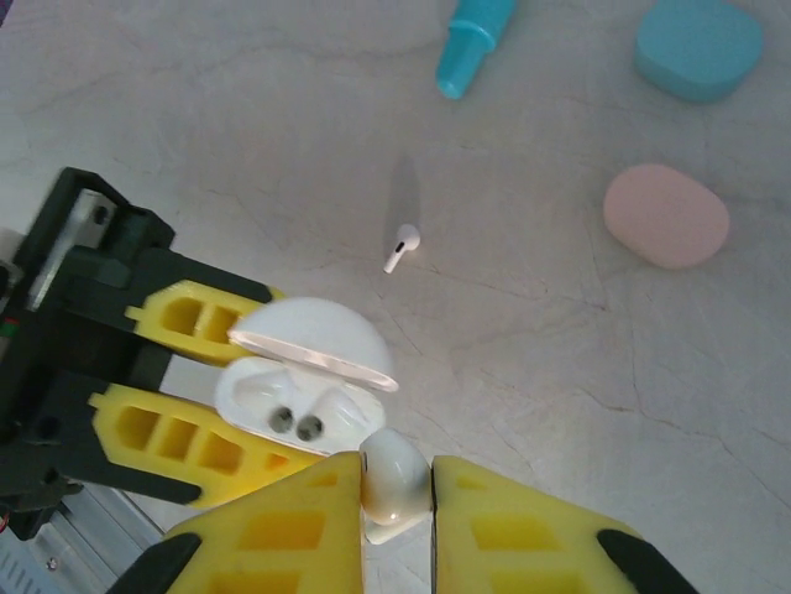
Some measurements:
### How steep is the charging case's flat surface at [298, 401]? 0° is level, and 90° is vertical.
22°

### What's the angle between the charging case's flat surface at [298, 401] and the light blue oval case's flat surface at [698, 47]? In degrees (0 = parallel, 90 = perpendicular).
22°

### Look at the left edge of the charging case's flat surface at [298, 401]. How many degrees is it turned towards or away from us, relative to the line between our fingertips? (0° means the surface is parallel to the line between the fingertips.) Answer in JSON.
{"direction": "towards", "degrees": 3}

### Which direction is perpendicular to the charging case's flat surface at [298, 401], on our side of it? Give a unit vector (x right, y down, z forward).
(0.04, -0.17, -0.98)

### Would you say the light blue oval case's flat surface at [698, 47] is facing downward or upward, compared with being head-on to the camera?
up

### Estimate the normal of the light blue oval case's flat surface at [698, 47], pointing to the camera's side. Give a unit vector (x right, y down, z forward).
(-0.34, -0.11, -0.93)

